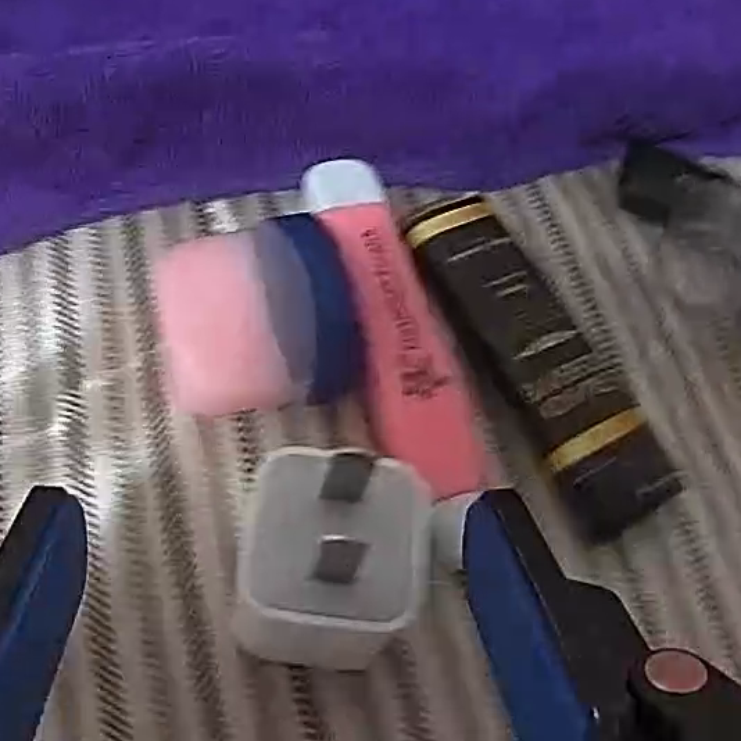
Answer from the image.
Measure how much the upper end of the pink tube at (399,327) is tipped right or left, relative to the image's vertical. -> 19° left
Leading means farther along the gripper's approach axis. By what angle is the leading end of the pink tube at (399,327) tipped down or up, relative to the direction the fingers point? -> 42° up
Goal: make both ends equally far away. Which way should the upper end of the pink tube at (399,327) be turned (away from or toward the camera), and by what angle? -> Turn it 28° toward the camera
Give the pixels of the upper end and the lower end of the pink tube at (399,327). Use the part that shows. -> (339,157) and (456,498)
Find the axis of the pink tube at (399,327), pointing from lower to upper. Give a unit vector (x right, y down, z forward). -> x=-0.27, y=-0.87, z=0.42
